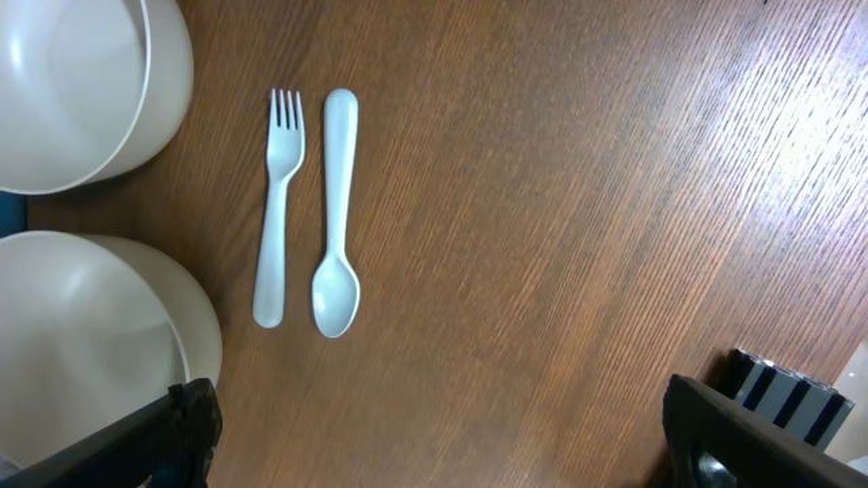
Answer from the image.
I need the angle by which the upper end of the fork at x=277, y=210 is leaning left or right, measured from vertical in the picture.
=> Right by 6 deg.
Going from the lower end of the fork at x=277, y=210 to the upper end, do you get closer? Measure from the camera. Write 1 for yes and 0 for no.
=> 1
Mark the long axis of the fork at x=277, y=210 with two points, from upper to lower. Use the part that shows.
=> x=290, y=91 and x=264, y=327
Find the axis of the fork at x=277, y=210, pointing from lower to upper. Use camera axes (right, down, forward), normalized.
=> [0.16, -0.97, -0.16]
